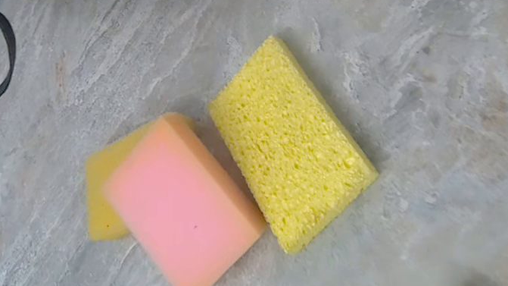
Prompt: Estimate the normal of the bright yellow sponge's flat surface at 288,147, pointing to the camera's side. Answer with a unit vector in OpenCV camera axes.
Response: x=-0.57, y=-0.13, z=-0.81

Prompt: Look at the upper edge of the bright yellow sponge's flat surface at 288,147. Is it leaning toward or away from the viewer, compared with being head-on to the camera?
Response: Away

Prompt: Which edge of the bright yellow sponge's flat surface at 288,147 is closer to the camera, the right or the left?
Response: Right

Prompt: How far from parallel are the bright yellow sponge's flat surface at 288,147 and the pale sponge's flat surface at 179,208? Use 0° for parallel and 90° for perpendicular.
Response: 26°

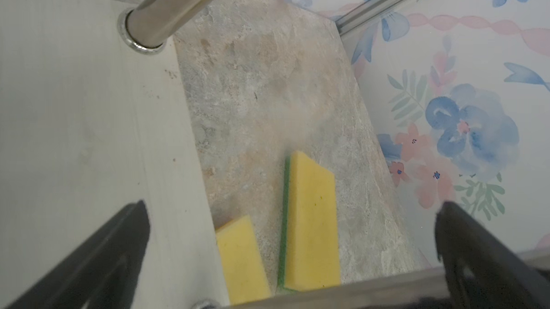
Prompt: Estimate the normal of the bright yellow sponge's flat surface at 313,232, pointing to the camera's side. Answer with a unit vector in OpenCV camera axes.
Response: x=0.74, y=-0.27, z=-0.62

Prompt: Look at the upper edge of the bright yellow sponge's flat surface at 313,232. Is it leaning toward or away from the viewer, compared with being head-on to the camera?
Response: Away

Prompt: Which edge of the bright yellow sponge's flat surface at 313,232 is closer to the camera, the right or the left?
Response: Left

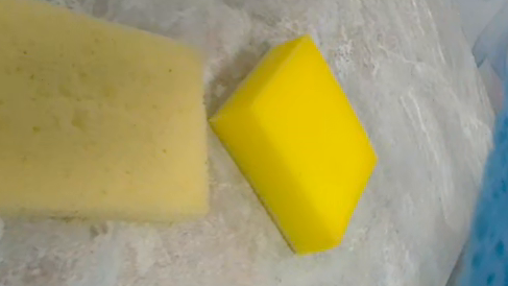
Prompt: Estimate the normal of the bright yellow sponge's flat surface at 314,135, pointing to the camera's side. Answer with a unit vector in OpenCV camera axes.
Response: x=0.71, y=-0.22, z=-0.67

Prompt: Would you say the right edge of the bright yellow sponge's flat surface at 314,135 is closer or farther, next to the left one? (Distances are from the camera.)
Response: Farther

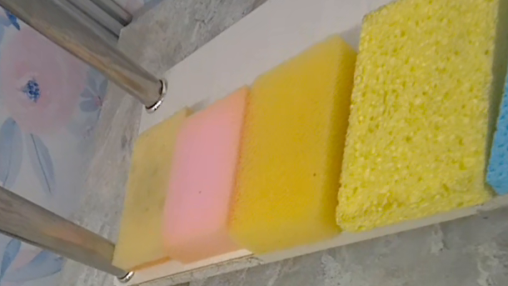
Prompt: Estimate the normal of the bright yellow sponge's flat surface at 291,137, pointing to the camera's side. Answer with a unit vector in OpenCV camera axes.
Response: x=-0.64, y=-0.46, z=-0.62

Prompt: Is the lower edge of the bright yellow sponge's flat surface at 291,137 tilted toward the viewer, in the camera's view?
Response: Yes

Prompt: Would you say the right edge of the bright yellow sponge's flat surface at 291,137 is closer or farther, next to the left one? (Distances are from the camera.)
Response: Closer

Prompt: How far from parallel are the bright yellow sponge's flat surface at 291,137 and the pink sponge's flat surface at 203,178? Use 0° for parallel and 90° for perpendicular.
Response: 2°

